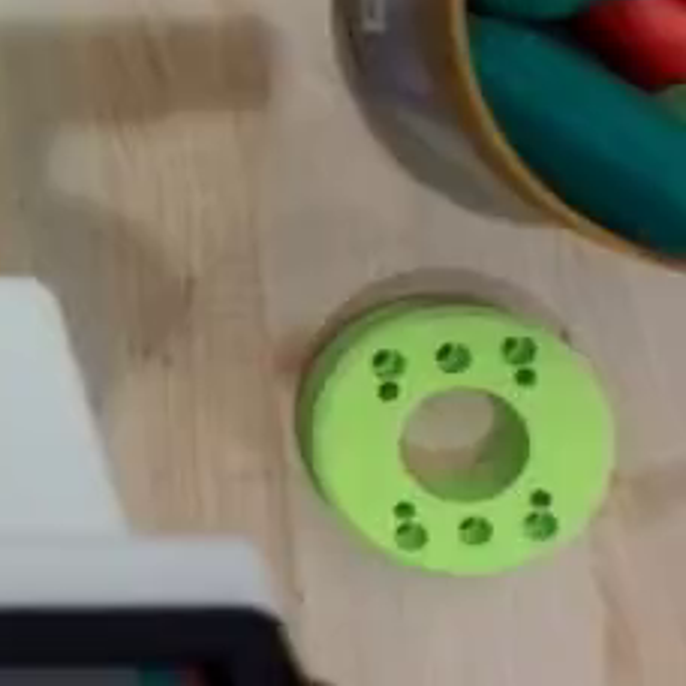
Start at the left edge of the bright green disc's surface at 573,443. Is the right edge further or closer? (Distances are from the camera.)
Further

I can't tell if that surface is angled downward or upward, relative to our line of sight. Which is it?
Down

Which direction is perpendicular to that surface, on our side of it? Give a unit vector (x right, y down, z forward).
x=0.33, y=0.26, z=-0.91

